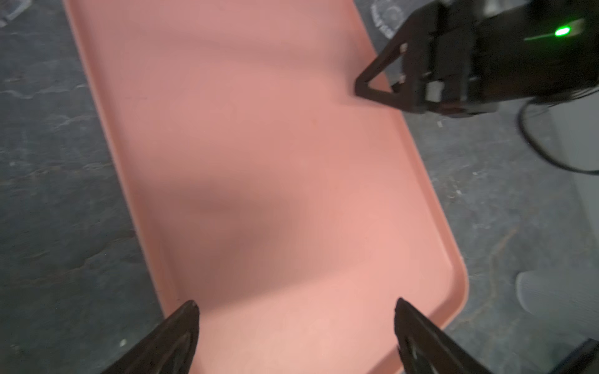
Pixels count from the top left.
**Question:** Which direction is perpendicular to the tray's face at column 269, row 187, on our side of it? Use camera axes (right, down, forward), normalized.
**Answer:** [0.35, -0.21, -0.91]

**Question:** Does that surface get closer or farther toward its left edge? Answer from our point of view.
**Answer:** Closer

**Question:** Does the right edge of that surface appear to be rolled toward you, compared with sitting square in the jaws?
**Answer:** No

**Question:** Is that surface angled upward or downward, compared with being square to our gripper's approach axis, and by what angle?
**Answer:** 39° upward

